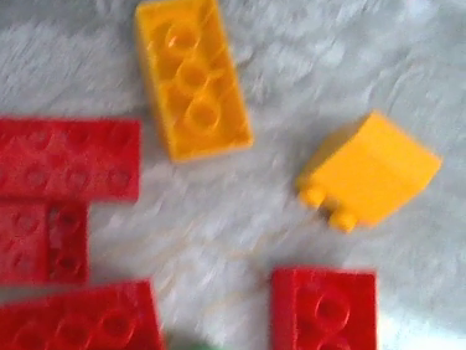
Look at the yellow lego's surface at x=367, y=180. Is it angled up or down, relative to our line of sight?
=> Down
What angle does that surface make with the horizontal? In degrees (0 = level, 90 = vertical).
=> 44 degrees
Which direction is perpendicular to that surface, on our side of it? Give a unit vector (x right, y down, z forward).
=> x=-0.19, y=0.40, z=-0.90
